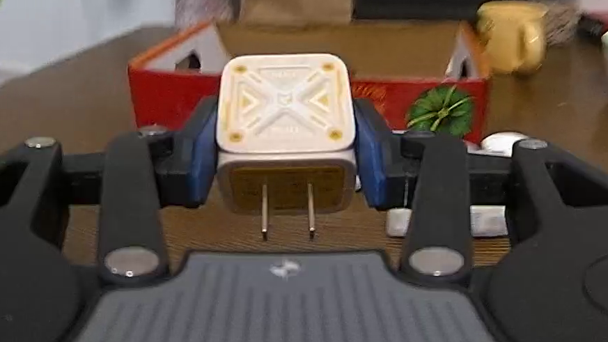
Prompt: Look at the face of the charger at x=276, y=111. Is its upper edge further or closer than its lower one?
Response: further

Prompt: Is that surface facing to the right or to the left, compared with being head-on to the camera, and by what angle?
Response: 3° to the left

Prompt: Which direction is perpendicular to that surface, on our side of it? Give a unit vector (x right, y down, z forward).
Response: [-0.01, -0.56, -0.83]

